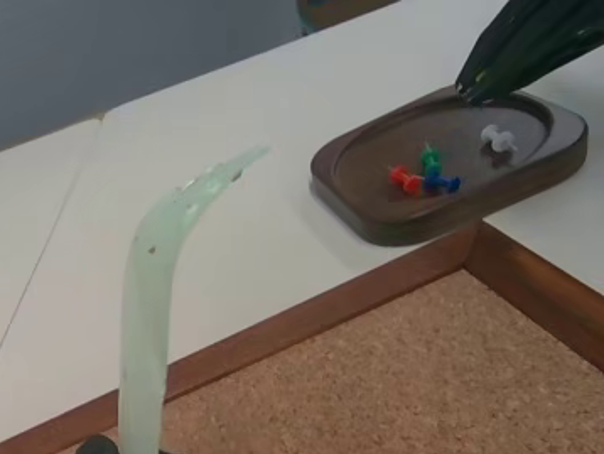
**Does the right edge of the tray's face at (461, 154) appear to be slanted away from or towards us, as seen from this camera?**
Towards us

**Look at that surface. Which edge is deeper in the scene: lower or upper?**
The upper edge

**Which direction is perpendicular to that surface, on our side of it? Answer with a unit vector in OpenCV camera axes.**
[-0.22, -0.83, -0.51]

